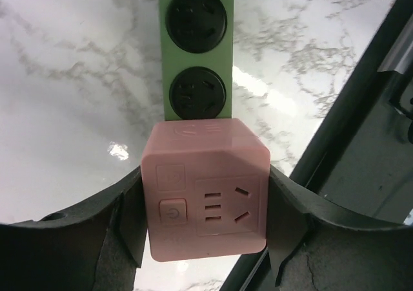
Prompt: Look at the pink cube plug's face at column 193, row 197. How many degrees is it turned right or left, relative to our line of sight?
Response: Right by 5 deg.

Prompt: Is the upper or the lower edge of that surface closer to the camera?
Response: The upper edge.

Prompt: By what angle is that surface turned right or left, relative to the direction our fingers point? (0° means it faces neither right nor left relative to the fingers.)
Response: Right by 10 deg.

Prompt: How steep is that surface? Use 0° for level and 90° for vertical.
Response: 4 deg.

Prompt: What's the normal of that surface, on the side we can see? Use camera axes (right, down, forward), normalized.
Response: x=0.12, y=0.25, z=-0.96

